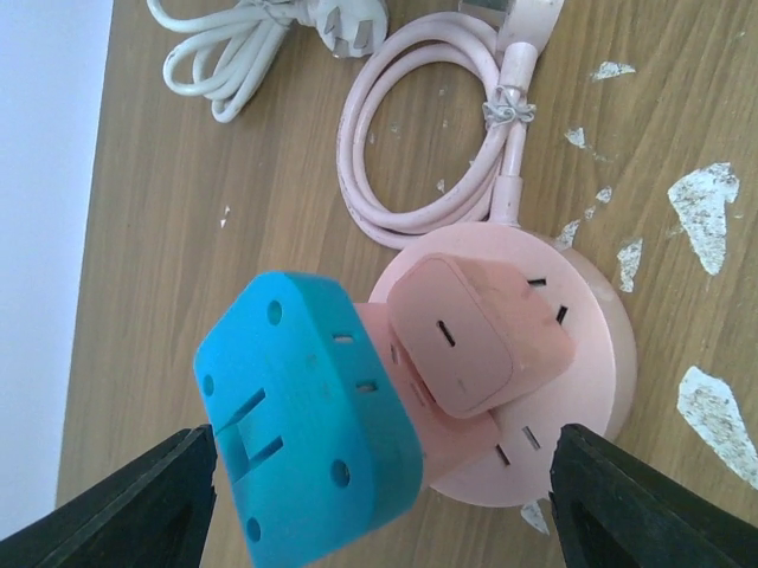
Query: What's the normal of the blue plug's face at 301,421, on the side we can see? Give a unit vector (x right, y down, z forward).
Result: [-0.64, -0.05, -0.77]
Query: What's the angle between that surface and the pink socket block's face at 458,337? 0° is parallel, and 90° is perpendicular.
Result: 1 degree
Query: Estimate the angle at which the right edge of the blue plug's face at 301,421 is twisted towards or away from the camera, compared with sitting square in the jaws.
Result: 39 degrees towards
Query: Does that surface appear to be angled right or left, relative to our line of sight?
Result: left
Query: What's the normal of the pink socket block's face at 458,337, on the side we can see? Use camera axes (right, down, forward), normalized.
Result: [-0.63, -0.05, -0.78]
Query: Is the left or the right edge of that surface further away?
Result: left
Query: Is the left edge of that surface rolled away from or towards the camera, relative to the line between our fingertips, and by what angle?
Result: 38 degrees away
